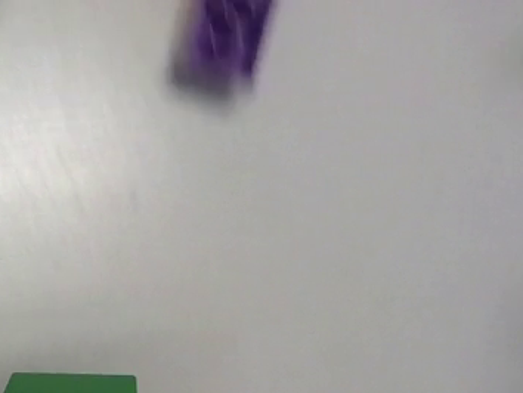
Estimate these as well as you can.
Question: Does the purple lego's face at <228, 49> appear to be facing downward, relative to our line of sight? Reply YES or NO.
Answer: NO

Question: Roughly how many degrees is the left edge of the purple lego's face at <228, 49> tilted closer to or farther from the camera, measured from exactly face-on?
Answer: 21 deg closer

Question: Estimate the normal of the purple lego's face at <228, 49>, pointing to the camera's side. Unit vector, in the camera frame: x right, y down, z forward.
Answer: x=0.40, y=-0.10, z=-0.91

